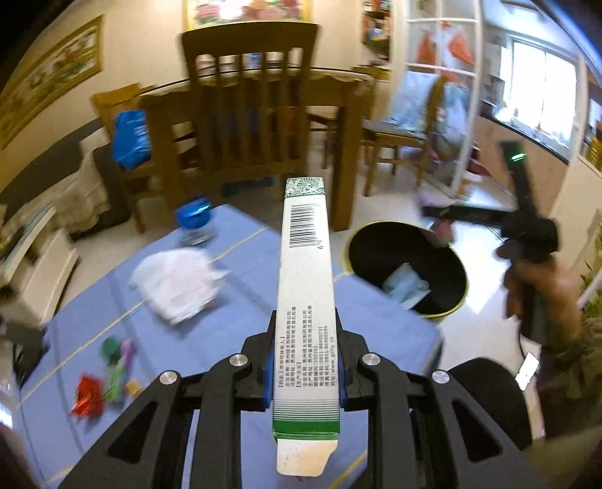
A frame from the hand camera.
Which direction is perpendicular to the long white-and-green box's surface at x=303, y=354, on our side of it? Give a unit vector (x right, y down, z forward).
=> [-0.15, -0.67, -0.73]
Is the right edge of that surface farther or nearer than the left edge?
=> Nearer
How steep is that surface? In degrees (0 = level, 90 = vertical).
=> 11 degrees
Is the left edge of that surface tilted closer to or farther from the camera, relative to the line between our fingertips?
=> Farther from the camera
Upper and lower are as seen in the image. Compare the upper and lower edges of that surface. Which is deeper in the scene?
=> The upper edge
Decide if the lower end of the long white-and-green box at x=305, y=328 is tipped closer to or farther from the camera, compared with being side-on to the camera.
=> Closer to the camera
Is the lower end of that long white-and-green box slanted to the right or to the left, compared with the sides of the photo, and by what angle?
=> 0 degrees
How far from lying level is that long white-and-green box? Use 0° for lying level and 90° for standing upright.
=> 9 degrees
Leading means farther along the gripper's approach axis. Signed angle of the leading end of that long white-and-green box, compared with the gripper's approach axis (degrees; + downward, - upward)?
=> -38
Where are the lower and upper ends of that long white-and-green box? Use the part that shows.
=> x=305, y=476 and x=303, y=177
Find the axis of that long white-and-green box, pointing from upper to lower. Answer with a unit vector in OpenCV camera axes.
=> [0.00, 0.76, -0.65]
